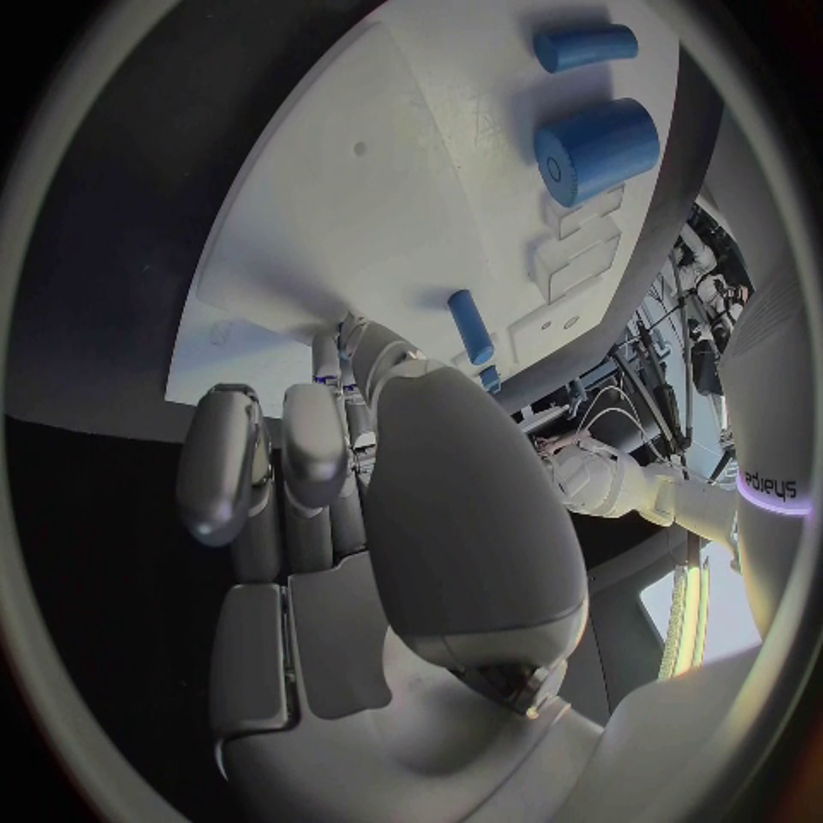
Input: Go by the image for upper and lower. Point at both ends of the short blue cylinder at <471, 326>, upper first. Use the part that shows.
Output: <456, 292> and <485, 361>
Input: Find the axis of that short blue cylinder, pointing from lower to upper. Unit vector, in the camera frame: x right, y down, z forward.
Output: [-0.30, -0.90, 0.33]
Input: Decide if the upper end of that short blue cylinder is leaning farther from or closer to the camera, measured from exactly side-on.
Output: Farther
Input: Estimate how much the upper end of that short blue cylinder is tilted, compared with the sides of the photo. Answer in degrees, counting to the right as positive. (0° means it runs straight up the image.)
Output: -23
